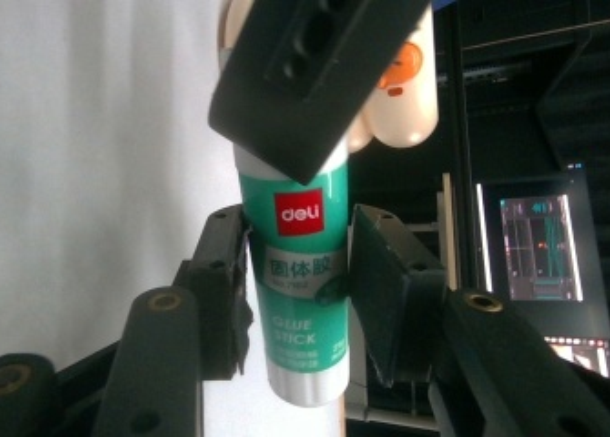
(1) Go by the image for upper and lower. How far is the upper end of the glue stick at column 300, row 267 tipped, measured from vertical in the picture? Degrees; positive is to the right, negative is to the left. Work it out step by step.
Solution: Ends: upper column 288, row 140; lower column 313, row 405
Result: -5
